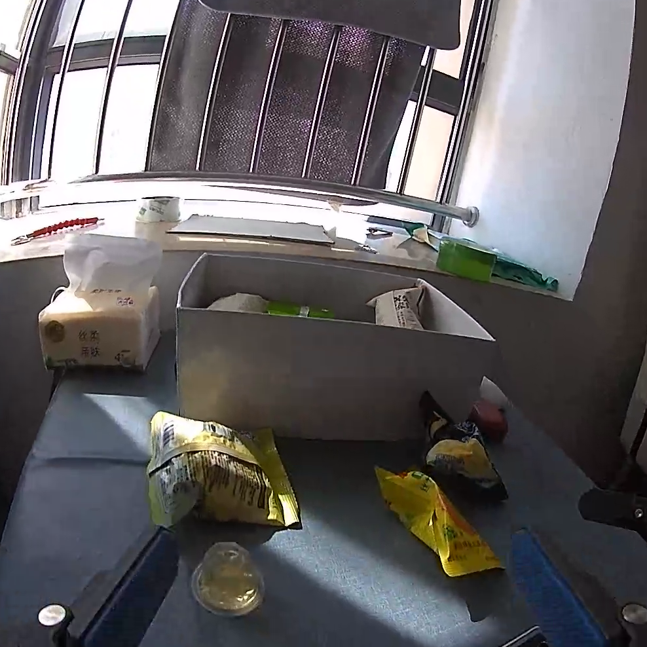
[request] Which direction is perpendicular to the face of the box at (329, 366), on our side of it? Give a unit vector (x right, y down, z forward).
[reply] x=0.13, y=0.37, z=-0.92
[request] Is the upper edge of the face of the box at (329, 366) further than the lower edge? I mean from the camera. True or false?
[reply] false
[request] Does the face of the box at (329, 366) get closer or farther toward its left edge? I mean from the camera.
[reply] closer
